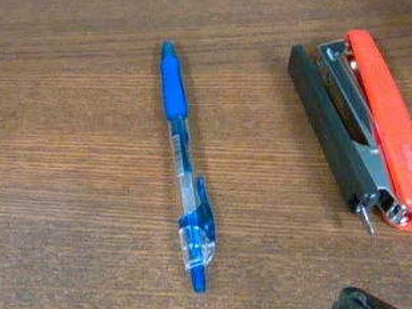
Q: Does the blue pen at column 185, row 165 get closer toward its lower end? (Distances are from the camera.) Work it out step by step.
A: Ends: lower column 207, row 291; upper column 164, row 42
Axis, upper to lower (right, down, forward): [0.17, 0.87, -0.47]
Result: yes
